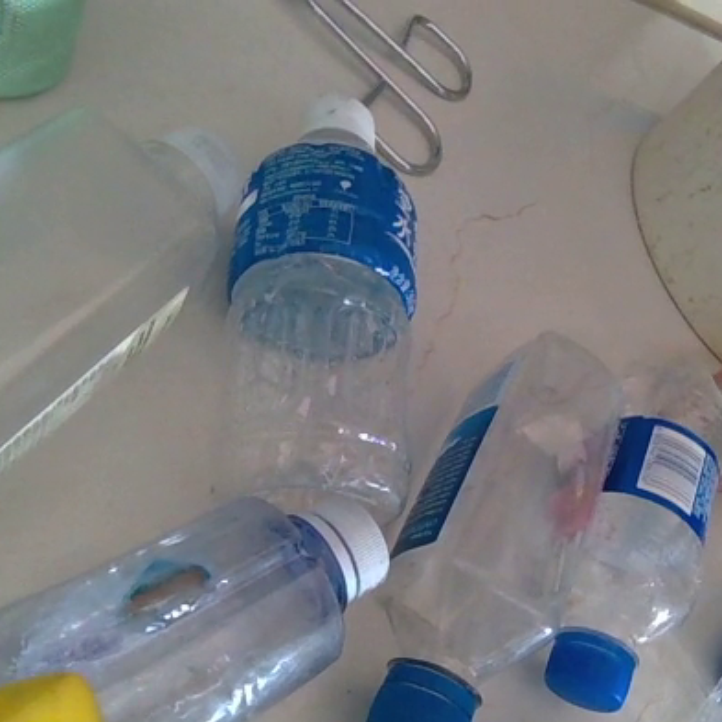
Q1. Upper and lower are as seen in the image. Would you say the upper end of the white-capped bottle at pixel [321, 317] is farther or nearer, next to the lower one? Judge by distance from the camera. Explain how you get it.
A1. Ends: upper [332, 96]; lower [312, 520]
Axis, lower to upper (right, down, forward): x=0.03, y=-0.90, z=0.43
Result: Farther.

